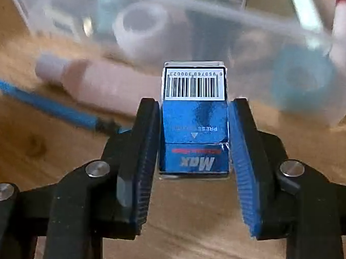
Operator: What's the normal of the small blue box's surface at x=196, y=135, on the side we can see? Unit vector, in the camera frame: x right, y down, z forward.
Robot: x=-0.05, y=-0.25, z=-0.97
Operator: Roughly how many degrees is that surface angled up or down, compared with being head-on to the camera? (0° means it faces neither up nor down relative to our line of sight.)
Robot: up by 14 degrees
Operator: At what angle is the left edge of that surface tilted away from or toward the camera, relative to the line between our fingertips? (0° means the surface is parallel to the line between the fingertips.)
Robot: 0 degrees
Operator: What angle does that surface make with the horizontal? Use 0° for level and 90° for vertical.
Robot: 13 degrees
